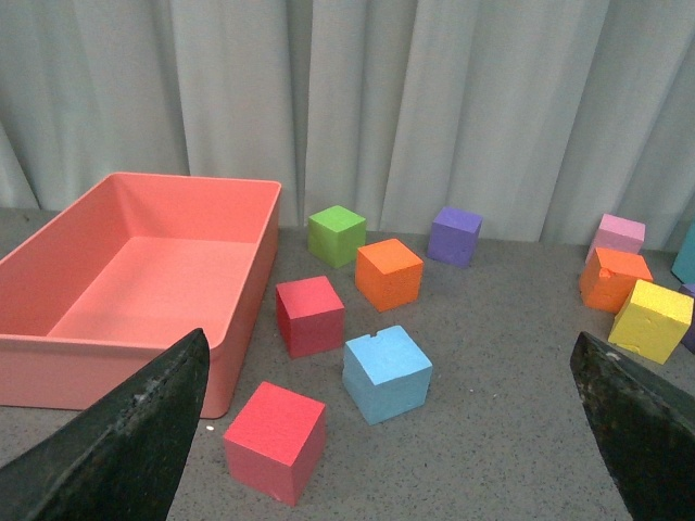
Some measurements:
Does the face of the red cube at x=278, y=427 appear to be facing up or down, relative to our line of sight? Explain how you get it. Normal (right, down, forward): [0.06, -0.82, -0.57]
Result: up
